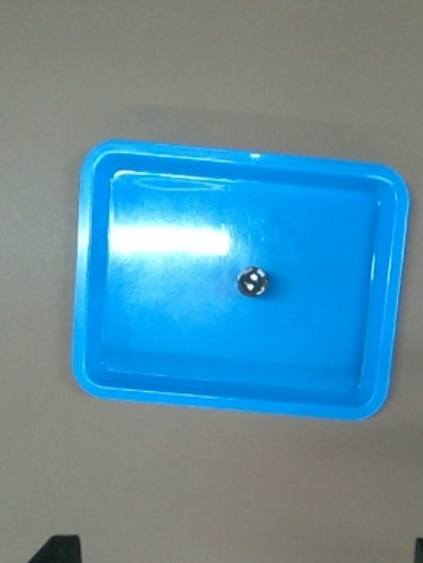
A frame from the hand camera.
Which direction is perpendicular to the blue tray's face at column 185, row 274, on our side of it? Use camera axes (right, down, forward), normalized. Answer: (-0.11, 0.00, -0.99)
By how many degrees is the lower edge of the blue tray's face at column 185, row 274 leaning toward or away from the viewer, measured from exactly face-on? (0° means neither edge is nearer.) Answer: Toward the viewer by 1°.
